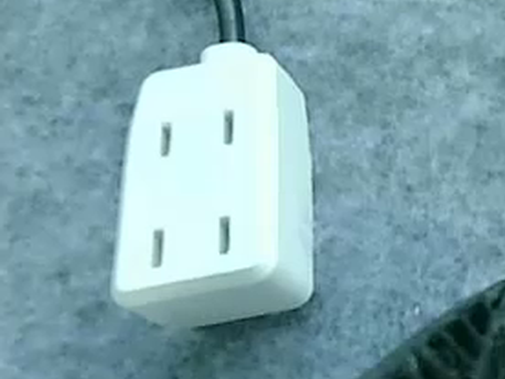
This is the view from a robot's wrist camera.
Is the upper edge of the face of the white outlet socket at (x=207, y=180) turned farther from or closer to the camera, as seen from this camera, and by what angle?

Farther by 24 degrees.

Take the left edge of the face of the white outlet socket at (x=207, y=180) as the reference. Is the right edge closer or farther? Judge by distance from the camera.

Closer.

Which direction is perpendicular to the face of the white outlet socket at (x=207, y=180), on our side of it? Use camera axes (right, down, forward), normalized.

(-0.38, -0.36, -0.85)

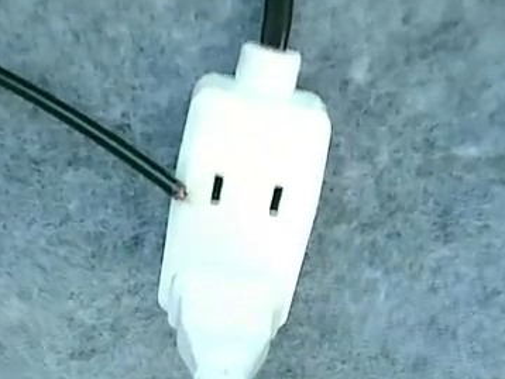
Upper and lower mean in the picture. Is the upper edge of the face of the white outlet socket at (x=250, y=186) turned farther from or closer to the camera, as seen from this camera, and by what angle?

Farther by 1 degree.

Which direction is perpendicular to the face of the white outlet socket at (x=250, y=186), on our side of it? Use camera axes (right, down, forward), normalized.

(-0.05, -0.01, -1.00)

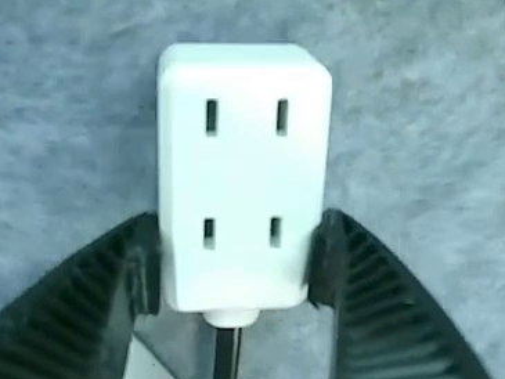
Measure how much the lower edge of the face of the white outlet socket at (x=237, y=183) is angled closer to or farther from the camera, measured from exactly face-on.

Farther by 22 degrees.

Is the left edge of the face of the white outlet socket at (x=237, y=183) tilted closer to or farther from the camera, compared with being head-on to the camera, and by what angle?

Closer by 8 degrees.

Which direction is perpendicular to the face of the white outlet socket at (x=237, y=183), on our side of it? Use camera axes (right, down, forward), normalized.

(0.15, 0.39, -0.91)

